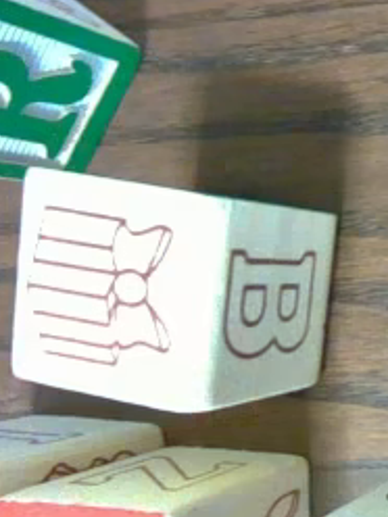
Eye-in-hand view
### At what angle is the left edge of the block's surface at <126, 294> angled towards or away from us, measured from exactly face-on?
away from us by 45°

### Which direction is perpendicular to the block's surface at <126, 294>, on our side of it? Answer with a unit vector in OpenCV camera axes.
[-0.66, 0.00, -0.75]

